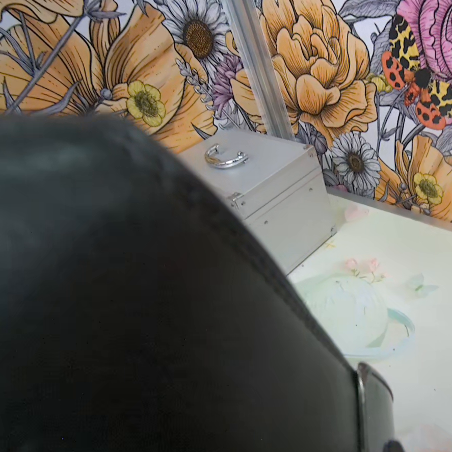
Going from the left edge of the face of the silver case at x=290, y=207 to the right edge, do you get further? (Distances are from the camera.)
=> Yes.
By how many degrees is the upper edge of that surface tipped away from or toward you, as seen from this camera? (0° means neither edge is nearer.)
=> Toward by 19°.
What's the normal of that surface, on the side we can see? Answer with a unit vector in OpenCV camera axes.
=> x=0.48, y=0.29, z=-0.83
